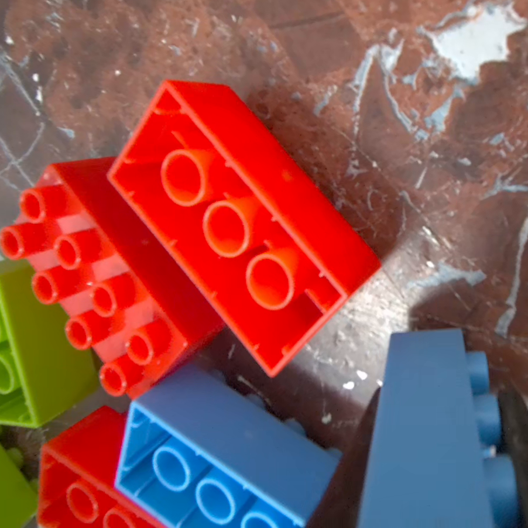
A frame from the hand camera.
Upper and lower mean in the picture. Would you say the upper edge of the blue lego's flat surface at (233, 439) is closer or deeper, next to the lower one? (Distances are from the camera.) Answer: Deeper.
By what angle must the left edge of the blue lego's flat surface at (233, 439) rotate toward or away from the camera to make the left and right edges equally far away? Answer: Turn it away from the camera by 6 degrees.
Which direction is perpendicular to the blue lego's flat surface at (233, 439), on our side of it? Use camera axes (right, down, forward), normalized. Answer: [0.16, -0.80, -0.58]
